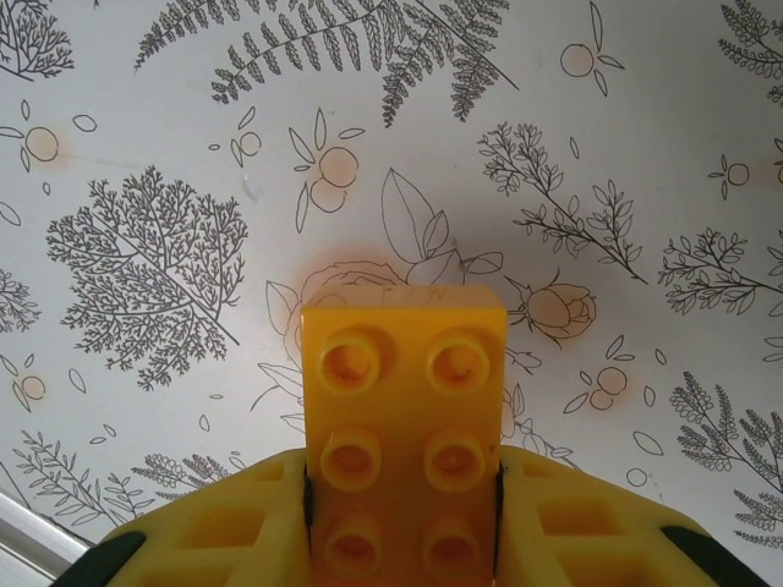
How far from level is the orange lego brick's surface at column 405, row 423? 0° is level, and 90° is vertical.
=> 2°
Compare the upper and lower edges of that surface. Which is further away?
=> Lower
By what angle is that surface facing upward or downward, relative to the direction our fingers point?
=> 15° up
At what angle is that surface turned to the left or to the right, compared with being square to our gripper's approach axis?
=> 0°
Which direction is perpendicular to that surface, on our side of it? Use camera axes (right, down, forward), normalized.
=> (-0.01, 0.17, -0.98)
